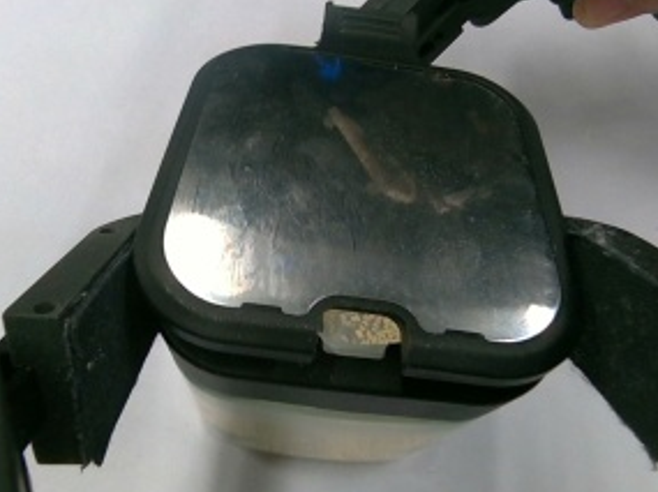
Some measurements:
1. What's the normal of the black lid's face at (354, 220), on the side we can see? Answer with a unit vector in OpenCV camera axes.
(0.11, -0.50, -0.86)
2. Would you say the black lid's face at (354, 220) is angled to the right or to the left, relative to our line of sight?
to the right
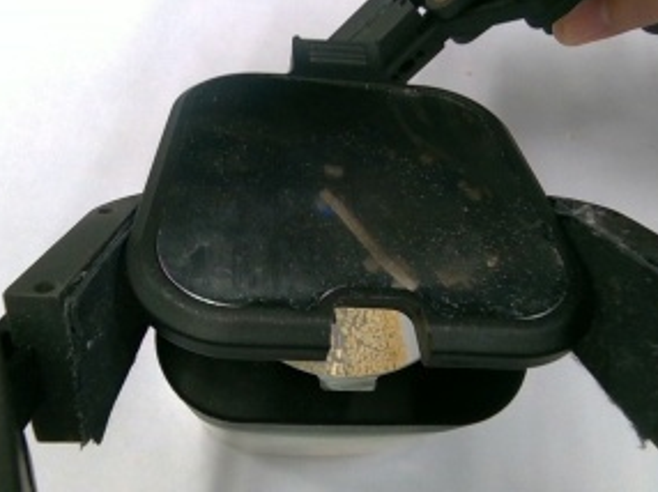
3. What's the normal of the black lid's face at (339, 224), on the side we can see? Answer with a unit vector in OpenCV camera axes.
(0.13, -0.56, -0.82)
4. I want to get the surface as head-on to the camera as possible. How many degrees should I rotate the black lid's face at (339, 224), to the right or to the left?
turn it to the left by 10°
